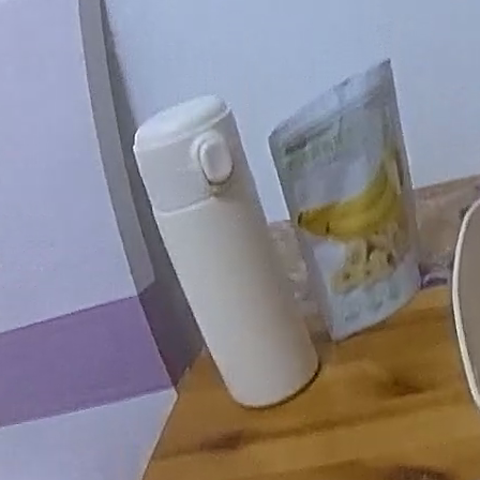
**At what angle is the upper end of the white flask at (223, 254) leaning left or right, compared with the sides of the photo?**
20° left.

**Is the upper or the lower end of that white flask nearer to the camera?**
The upper end.

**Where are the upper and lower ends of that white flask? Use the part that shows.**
(176, 105) and (282, 400)

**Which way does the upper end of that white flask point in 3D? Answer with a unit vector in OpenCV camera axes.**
(-0.33, -0.87, -0.36)

